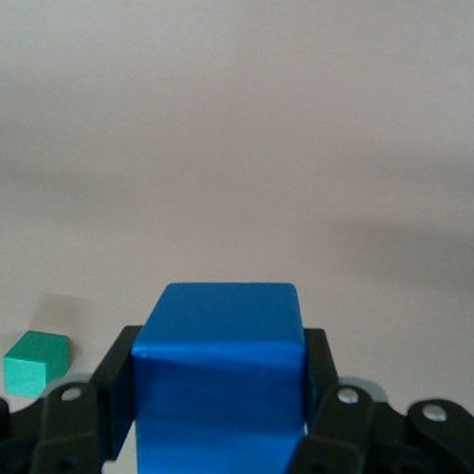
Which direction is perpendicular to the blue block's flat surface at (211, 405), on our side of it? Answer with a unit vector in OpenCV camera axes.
(-0.06, 0.19, -0.98)
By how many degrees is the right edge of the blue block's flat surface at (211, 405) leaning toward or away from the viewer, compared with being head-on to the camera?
7 degrees toward
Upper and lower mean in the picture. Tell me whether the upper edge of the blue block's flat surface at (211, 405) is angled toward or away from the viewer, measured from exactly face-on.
Toward
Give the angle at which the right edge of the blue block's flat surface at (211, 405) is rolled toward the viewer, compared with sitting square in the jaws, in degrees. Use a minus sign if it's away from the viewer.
1
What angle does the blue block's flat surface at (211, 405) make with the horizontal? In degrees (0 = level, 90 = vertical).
12 degrees
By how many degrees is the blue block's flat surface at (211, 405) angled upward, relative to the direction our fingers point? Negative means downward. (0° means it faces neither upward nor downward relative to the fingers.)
2
